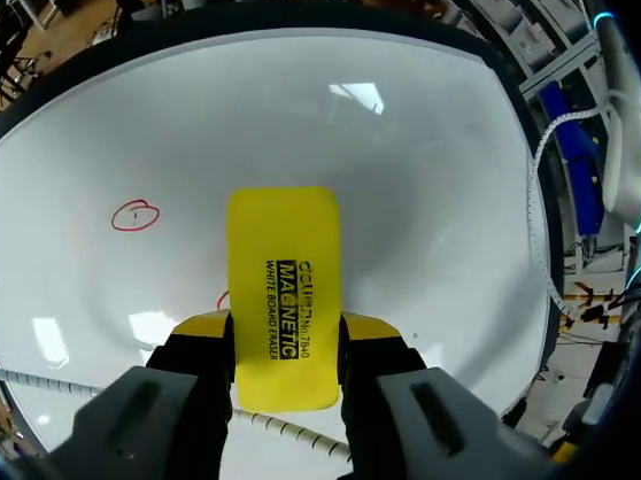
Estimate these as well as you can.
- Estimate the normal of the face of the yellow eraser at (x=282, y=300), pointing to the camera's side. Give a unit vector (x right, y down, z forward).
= (0.16, -0.06, -0.99)
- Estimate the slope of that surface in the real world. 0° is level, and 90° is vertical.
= 5°
